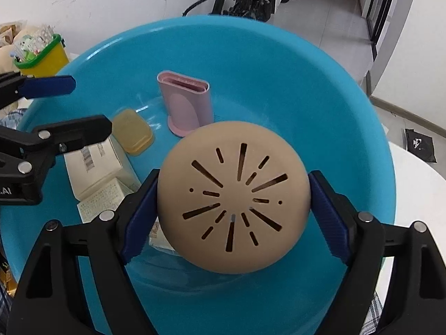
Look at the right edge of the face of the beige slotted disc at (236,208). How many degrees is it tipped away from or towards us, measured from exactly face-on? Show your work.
Normal (right, down, forward): [0.01, -0.17, -0.99]
Result: 4° away from us.
